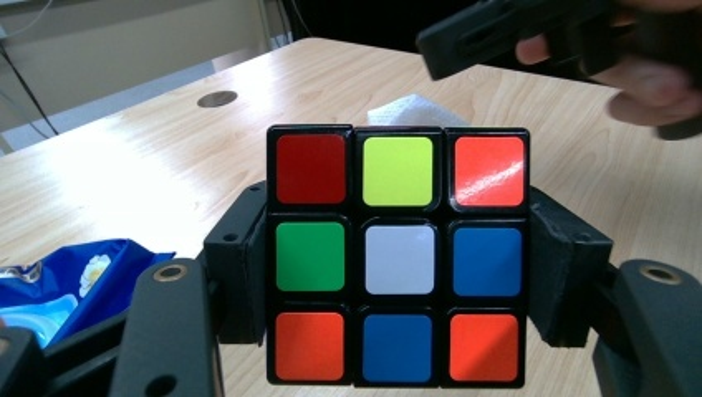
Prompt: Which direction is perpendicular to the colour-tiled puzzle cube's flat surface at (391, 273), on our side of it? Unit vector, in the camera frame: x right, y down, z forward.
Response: x=-0.03, y=0.02, z=-1.00

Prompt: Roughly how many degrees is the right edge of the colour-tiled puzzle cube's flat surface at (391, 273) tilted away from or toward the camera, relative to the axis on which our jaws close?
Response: 2 degrees toward the camera.

